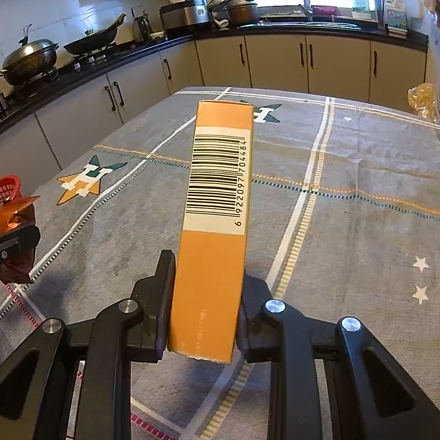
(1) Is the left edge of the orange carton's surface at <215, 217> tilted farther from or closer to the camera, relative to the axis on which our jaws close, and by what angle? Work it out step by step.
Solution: Normal (right, down, forward): (-0.06, -0.16, -0.98)
Line between the fingertips: (1.00, 0.00, 0.09)
Result: farther by 9 degrees
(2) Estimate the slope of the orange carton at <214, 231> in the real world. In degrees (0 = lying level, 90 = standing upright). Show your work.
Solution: Ends: upper <226, 100>; lower <197, 361>
Axis, lower to upper (right, down, forward): (0.10, -0.98, 0.15)
Up: (-0.11, -0.69, -0.72)
Result: 34 degrees
